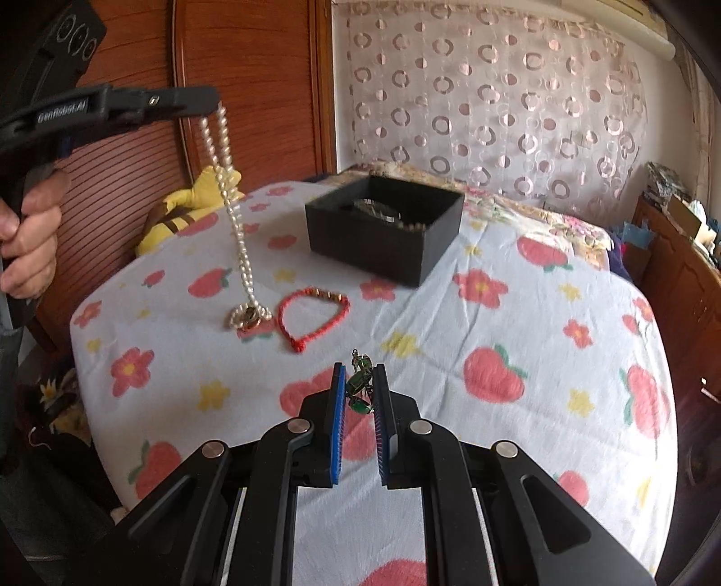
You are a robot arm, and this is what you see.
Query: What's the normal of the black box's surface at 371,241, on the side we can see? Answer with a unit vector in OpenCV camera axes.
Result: [-0.55, 0.56, -0.62]
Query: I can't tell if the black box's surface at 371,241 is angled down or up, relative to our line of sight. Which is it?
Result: Down
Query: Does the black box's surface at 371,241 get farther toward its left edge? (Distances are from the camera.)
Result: Yep
